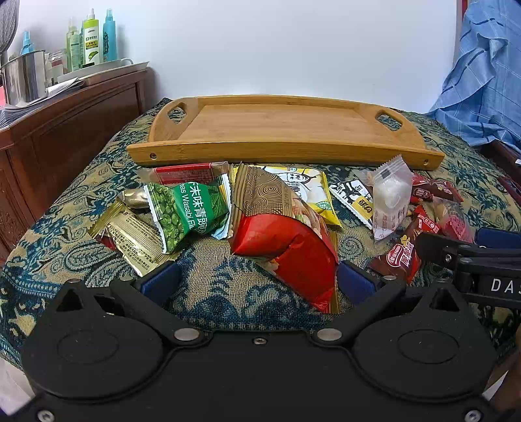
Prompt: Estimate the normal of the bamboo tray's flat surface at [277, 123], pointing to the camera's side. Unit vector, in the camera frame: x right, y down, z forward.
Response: x=0.02, y=-0.80, z=-0.61

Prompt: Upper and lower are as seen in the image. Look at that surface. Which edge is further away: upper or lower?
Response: The upper edge

